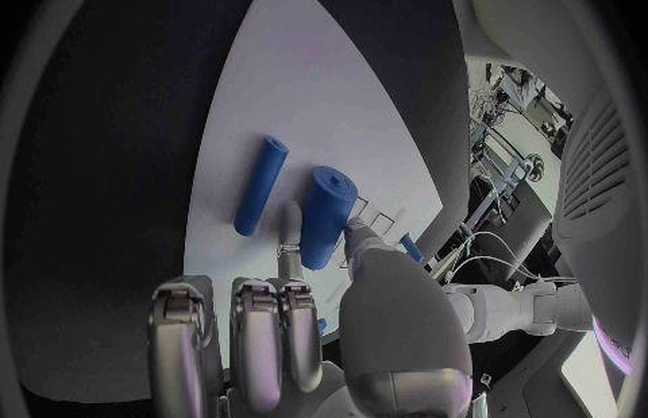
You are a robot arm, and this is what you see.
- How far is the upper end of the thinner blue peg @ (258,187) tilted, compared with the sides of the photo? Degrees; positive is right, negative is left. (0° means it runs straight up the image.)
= 21
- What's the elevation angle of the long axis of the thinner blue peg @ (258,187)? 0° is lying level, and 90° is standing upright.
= 2 degrees
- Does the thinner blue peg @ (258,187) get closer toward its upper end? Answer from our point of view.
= yes
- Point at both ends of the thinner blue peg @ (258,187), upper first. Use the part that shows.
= (277,140) and (241,235)
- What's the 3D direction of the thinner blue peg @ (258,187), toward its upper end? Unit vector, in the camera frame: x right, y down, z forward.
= [0.56, -0.77, -0.31]
